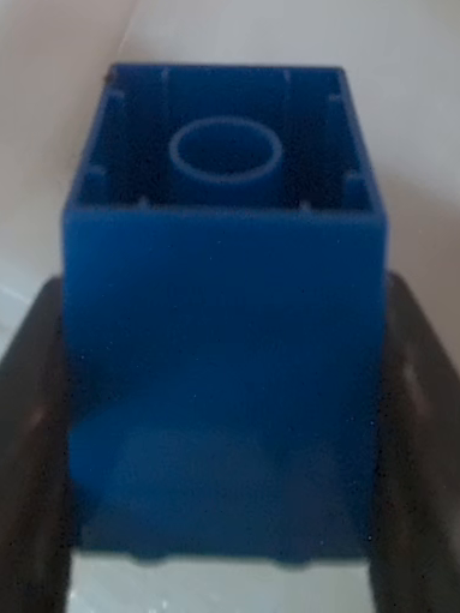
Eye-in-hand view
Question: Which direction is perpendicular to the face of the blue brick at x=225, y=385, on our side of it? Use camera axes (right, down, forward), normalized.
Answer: [0.02, 0.55, -0.83]

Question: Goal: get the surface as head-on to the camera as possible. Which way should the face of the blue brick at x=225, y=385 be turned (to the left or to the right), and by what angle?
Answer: Turn it left by 1 deg.

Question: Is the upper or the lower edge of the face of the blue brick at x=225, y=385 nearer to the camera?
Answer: Upper.

